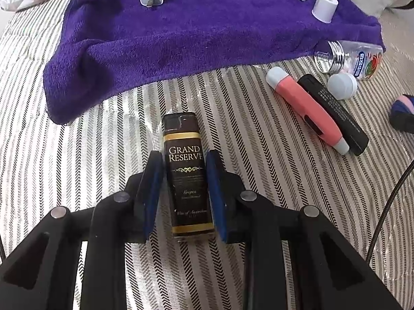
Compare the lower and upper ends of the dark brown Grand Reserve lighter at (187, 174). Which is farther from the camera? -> the upper end
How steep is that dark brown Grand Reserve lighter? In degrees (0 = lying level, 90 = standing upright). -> 2°
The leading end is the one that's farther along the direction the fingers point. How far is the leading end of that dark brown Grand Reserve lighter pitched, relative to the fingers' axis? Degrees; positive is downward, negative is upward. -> -44
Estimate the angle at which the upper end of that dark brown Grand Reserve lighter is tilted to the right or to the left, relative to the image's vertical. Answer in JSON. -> {"direction": "left", "degrees": 7}
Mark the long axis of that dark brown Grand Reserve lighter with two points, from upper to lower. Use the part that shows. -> (179, 112) and (194, 235)
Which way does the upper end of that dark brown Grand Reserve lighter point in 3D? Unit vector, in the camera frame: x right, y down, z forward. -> [-0.16, -0.95, 0.27]
